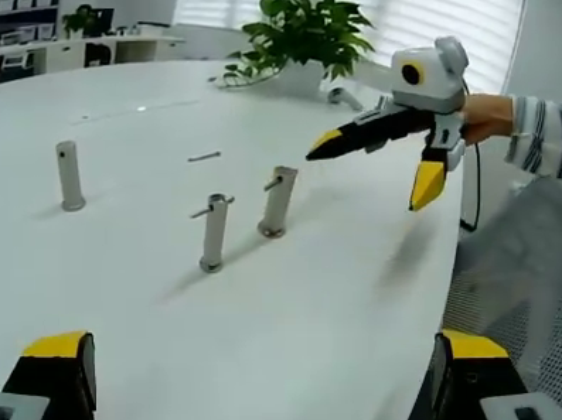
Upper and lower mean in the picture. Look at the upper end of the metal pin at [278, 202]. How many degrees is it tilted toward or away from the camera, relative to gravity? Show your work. Ends: upper [285, 166]; lower [270, 237]
Axis, lower to upper (right, down, forward): [0.18, -0.80, -0.57]
Up: [0.23, -0.82, -0.53]
Result: toward by 3 degrees
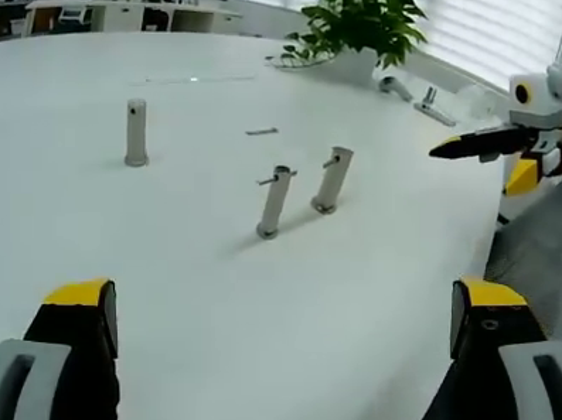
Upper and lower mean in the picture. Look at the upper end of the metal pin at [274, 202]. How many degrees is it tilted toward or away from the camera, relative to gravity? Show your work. Ends: upper [284, 165]; lower [265, 238]
Axis, lower to upper (right, down, forward): [0.22, -0.75, -0.62]
Up: [0.24, -0.76, -0.61]
Result: toward by 1 degree
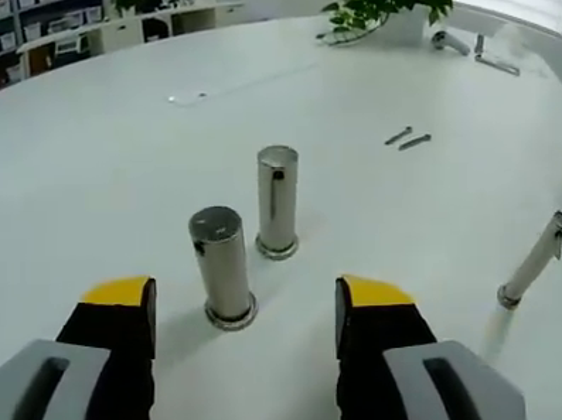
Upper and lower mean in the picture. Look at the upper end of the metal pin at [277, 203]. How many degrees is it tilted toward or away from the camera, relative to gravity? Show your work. Ends: upper [278, 146]; lower [276, 259]
Axis, lower to upper (right, down, forward): [0.02, -0.74, -0.68]
Up: [0.02, -0.74, -0.67]
Result: toward by 1 degree
